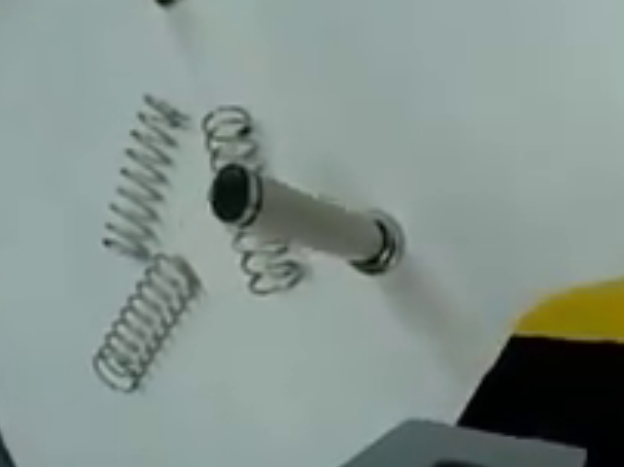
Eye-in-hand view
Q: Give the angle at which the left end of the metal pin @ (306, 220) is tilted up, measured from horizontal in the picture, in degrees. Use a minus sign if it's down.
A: 20
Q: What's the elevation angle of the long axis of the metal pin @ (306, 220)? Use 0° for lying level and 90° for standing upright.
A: 89 degrees
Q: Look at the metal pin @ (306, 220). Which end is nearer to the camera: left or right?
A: the left end
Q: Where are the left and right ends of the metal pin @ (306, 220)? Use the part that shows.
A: (212, 183) and (402, 252)
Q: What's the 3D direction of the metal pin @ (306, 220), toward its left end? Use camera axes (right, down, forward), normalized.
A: x=-0.55, y=-0.15, z=-0.82
